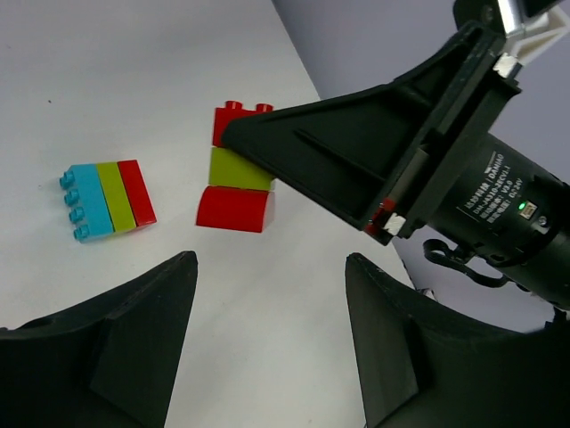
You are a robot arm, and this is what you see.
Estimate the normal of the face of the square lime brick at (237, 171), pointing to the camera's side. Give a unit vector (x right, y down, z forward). (-0.11, 0.13, -0.99)
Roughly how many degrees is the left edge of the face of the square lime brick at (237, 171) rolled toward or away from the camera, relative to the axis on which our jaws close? 6° away
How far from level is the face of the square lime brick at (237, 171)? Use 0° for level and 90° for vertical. 56°
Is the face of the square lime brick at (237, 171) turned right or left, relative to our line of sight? Left
